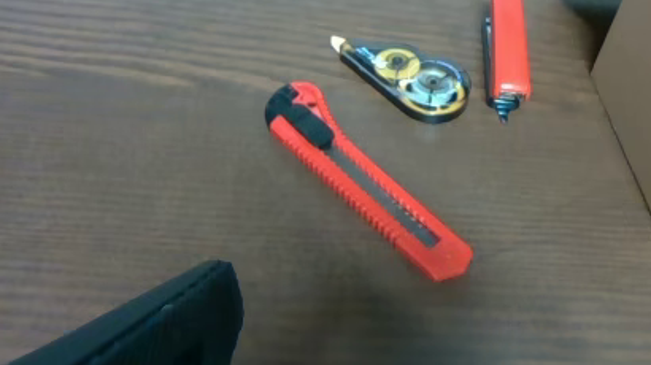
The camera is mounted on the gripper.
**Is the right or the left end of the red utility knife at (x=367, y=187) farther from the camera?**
The left end

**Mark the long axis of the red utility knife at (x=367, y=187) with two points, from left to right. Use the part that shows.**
(x=270, y=97) and (x=462, y=274)

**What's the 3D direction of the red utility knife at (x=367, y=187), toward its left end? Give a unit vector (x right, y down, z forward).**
x=-0.63, y=-0.63, z=0.46

